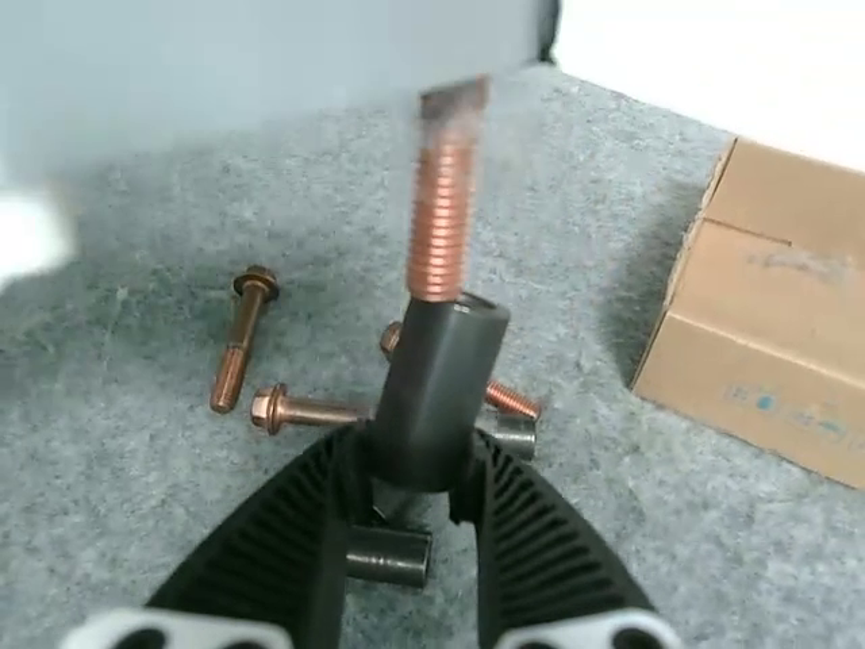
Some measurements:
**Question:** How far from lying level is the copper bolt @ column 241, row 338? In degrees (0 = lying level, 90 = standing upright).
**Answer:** 5 degrees

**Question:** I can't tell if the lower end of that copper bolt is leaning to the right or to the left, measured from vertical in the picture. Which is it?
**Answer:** to the left

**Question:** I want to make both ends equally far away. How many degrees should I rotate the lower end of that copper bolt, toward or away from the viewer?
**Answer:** turn it away from the viewer by 37 degrees

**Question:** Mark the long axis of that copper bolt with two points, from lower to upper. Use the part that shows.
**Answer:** column 219, row 413 and column 262, row 266

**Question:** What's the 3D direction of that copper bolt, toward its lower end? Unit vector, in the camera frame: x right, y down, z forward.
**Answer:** x=-0.02, y=0.76, z=-0.65

